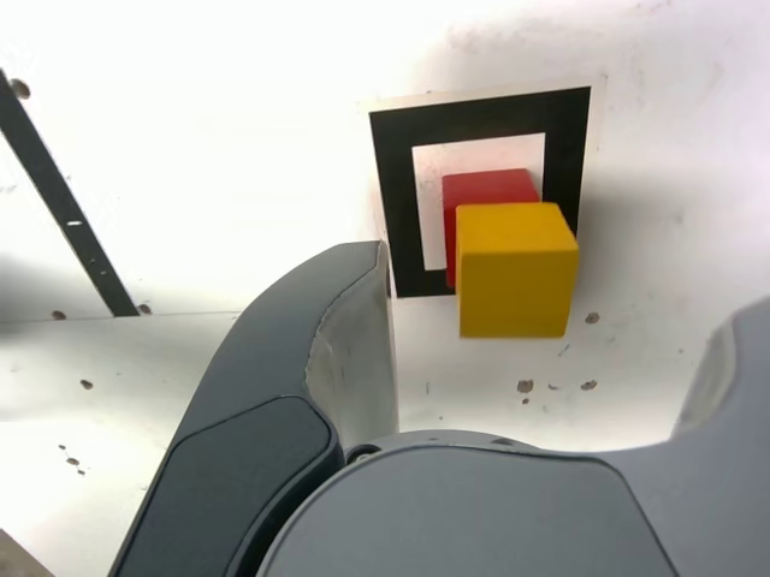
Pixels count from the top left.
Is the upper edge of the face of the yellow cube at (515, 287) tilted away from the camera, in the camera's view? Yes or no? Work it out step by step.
Normal (right, down, forward): x=-0.10, y=0.55, z=-0.83
Result: No.
